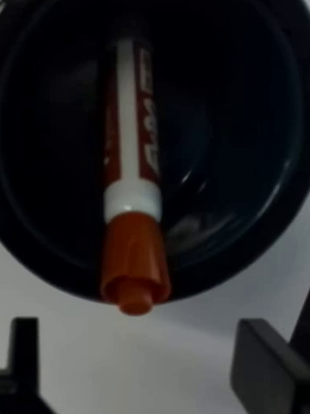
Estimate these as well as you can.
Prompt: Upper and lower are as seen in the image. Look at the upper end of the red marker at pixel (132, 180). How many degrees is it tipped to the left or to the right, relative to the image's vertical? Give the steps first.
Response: Ends: upper (128, 35); lower (135, 314)
Result: 1 deg left.

